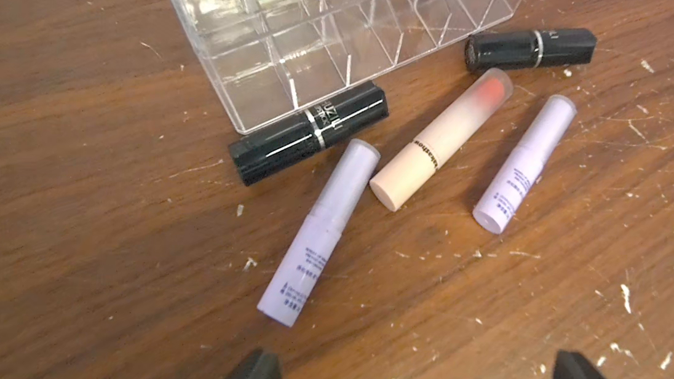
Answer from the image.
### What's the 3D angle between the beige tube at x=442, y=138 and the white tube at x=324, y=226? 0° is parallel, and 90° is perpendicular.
19 deg.

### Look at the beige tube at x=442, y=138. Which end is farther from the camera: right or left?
The right end.

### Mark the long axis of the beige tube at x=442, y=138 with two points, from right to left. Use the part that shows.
x=507, y=75 and x=379, y=200

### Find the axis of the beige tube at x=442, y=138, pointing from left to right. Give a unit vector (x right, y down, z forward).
[0.75, -0.64, 0.19]

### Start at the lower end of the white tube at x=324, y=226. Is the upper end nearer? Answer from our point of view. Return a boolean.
False

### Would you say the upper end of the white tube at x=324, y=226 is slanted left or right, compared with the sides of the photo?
Right.

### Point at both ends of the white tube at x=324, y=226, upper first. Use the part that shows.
x=369, y=144 and x=273, y=318

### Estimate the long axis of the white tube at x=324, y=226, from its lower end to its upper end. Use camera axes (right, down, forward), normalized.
[0.49, -0.83, 0.27]

